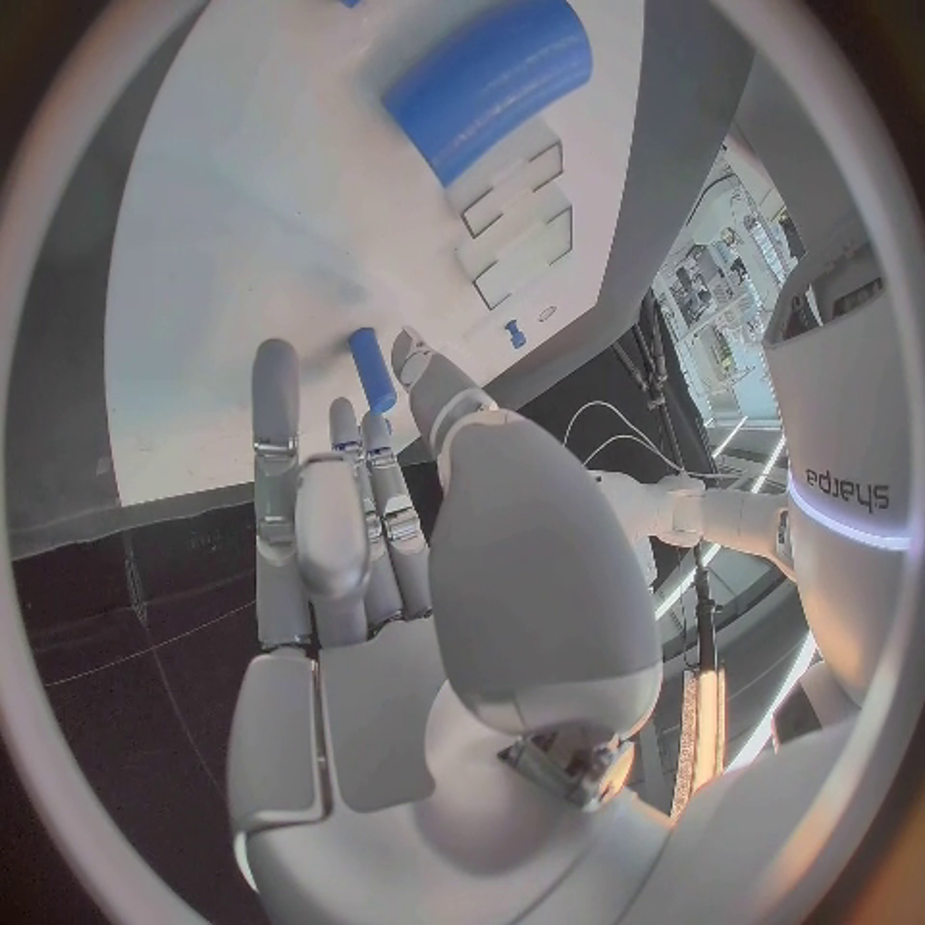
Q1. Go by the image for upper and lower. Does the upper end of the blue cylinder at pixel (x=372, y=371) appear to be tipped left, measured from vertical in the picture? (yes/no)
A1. yes

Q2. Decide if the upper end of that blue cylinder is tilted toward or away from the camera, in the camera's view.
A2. away from the camera

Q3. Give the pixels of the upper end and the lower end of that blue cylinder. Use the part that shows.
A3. (x=359, y=329) and (x=386, y=412)

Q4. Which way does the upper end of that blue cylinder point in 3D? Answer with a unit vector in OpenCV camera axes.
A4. [-0.44, -0.88, 0.16]

